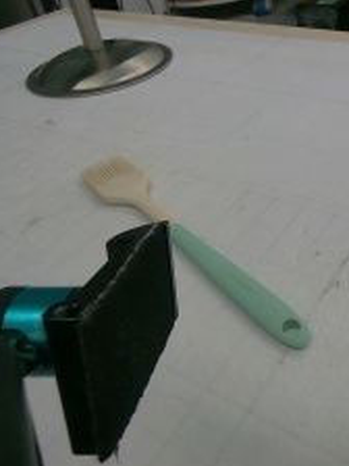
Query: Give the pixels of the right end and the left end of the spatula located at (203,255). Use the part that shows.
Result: (305,345) and (95,159)
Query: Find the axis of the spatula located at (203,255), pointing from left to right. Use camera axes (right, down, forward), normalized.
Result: x=0.48, y=0.45, z=-0.75
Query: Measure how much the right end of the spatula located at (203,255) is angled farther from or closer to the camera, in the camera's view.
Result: 50 degrees closer to the camera
